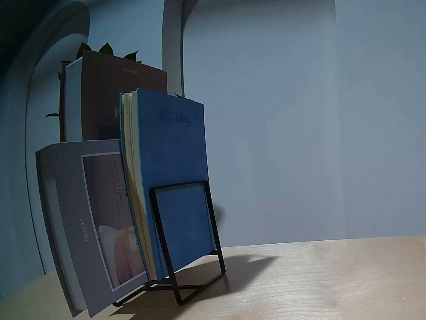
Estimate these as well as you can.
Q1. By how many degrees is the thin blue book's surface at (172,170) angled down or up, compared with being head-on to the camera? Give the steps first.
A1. Normal (right, down, forward): [0.80, -0.06, -0.60]
Result: Up by 5°

